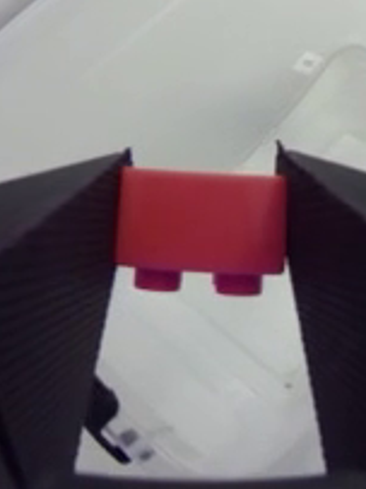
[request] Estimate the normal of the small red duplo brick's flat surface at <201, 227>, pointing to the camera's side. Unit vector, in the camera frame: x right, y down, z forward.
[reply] [-0.05, 0.13, -0.99]
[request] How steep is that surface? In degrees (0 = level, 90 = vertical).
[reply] 30°
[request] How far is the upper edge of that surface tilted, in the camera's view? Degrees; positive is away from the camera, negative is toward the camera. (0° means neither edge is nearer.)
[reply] -5
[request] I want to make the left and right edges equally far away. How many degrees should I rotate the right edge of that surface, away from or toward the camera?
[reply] Turn it away from the camera by 1°
